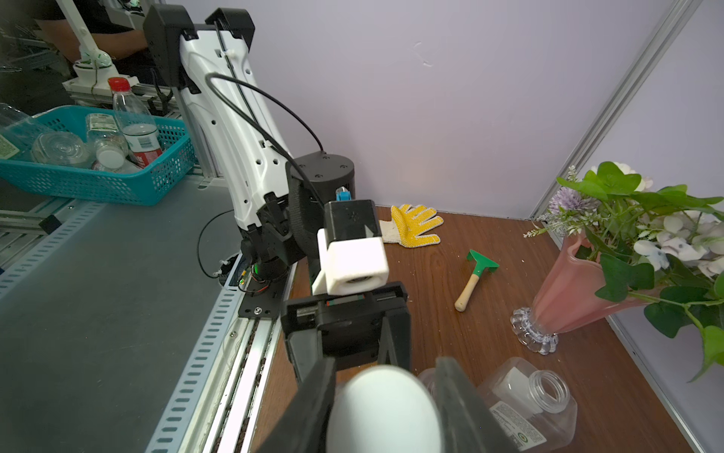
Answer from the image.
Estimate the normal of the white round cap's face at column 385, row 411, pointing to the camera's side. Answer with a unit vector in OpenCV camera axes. [-0.04, -0.71, -0.71]
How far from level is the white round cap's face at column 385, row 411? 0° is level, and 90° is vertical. 9°
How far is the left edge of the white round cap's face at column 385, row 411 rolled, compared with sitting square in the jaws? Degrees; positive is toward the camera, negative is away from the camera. -1
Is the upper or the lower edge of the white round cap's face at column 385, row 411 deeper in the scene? Upper
